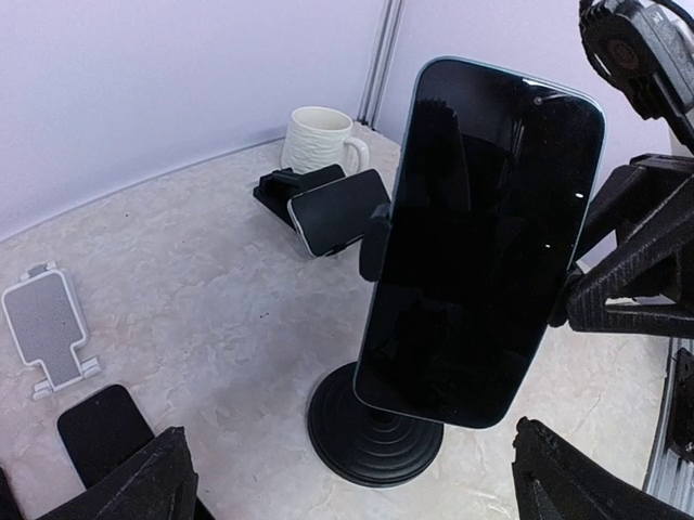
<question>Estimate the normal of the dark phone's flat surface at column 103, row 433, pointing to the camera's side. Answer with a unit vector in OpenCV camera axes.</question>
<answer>[0.18, -0.70, -0.69]</answer>
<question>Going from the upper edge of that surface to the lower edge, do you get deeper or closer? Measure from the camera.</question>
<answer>Closer.</answer>
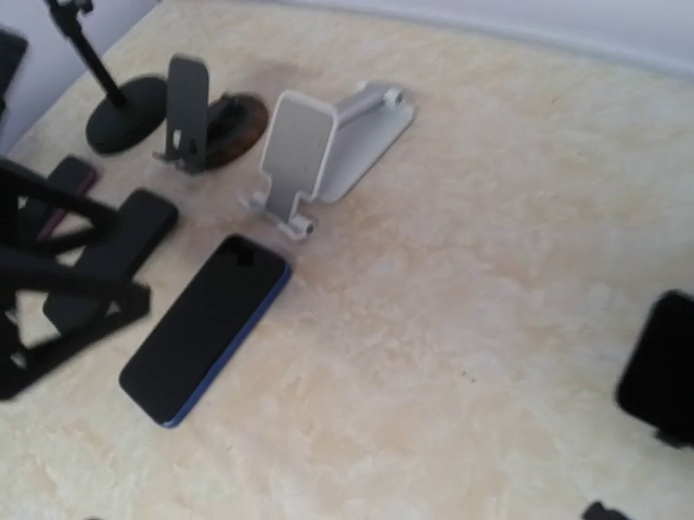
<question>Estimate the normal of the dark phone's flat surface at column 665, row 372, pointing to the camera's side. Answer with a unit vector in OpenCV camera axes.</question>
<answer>[-0.62, 0.12, -0.78]</answer>
